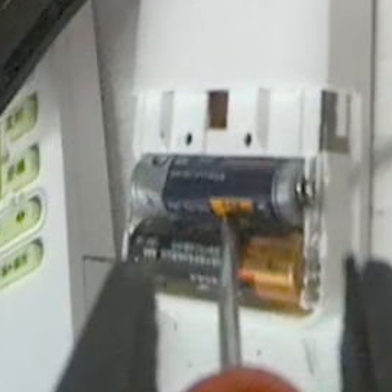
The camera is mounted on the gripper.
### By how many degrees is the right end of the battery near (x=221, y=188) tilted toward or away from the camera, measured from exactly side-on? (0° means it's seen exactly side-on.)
toward by 42 degrees

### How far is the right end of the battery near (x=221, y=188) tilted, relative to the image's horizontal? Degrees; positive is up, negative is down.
-4

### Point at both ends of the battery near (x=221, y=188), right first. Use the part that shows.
(x=311, y=194) and (x=131, y=182)

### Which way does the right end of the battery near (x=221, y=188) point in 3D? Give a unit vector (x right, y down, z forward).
[0.72, 0.06, -0.69]

